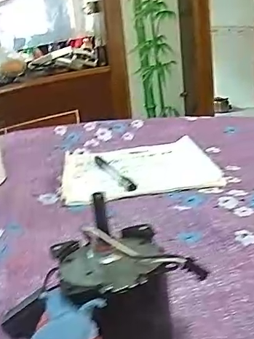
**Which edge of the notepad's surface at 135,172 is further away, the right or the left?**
left

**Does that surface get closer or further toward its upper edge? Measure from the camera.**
further

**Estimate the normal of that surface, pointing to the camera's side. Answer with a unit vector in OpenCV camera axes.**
x=-0.11, y=-0.95, z=-0.30

